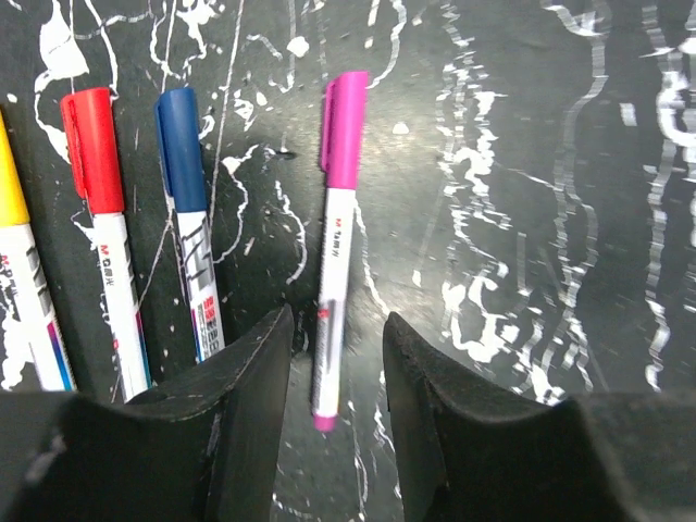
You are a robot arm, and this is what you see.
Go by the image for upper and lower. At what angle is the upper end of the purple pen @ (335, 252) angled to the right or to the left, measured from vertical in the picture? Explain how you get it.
Ends: upper (346, 71); lower (324, 431)
Result: 4° to the right.
